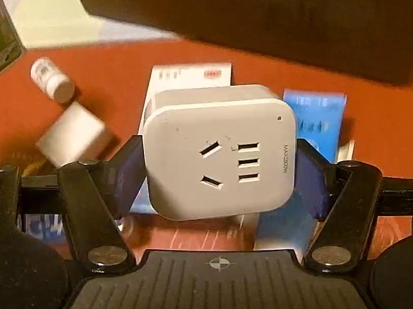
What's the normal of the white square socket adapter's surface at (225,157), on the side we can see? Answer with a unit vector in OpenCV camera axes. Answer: x=0.04, y=0.40, z=-0.91
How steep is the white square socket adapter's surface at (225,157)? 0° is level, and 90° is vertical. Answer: 51 degrees.
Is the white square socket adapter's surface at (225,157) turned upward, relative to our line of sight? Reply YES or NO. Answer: NO
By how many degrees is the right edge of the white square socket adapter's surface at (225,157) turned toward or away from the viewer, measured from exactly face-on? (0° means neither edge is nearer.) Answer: 6 degrees away.
